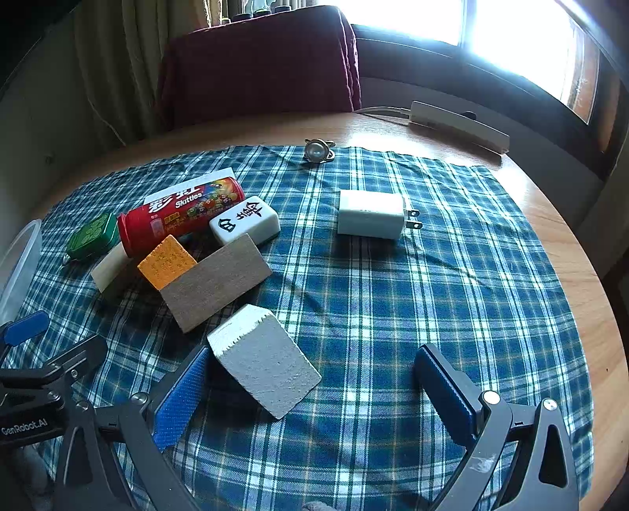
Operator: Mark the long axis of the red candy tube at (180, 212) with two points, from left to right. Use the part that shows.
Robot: (121, 242) and (242, 187)
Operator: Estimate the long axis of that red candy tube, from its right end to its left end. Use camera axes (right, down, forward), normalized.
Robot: [-0.74, 0.42, -0.53]
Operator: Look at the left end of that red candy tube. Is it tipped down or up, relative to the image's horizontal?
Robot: down
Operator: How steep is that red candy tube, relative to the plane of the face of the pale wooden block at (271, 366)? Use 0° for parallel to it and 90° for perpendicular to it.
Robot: 2°
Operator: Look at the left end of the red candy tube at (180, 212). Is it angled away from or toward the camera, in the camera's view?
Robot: toward the camera
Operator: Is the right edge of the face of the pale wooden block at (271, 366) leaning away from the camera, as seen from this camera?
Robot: yep
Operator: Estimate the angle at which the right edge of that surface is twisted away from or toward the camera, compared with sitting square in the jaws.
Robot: away from the camera by 30°
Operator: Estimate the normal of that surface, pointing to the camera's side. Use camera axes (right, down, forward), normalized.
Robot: [0.50, -0.13, -0.85]
